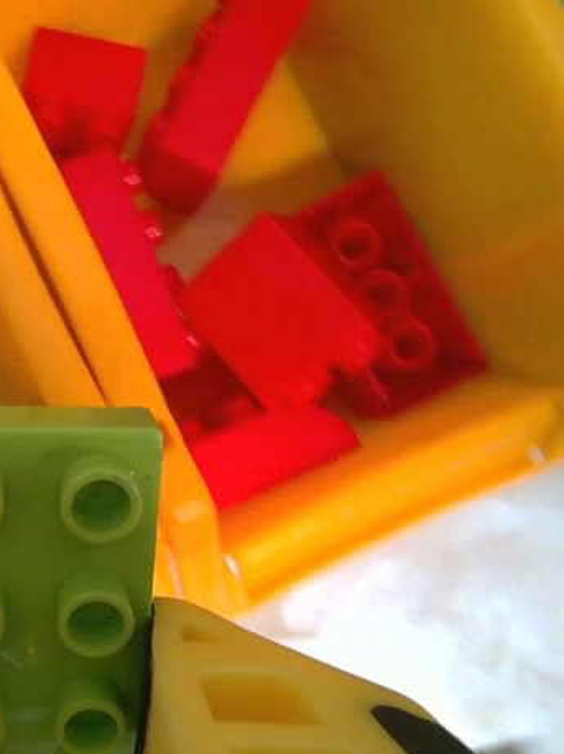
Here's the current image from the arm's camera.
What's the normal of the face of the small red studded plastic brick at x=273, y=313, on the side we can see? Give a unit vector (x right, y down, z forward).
[-0.24, 0.23, -0.94]
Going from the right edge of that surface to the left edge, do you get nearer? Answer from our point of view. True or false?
False
